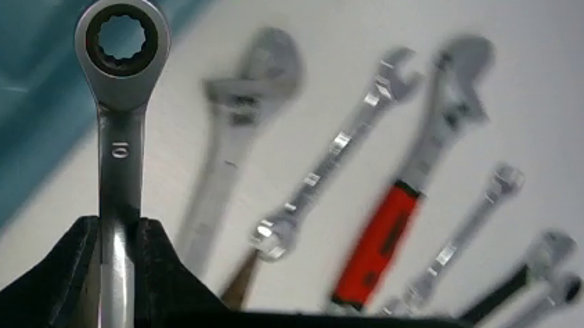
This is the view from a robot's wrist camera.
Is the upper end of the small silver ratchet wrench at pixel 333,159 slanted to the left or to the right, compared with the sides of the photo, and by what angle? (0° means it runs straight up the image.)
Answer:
37 deg to the right.
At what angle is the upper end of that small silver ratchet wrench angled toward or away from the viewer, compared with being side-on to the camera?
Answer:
13 deg away from the viewer.
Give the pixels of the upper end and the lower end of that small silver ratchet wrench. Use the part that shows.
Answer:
414,52 and 258,257
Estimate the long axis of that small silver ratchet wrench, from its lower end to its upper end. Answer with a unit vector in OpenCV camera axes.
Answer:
[0.59, -0.79, 0.17]
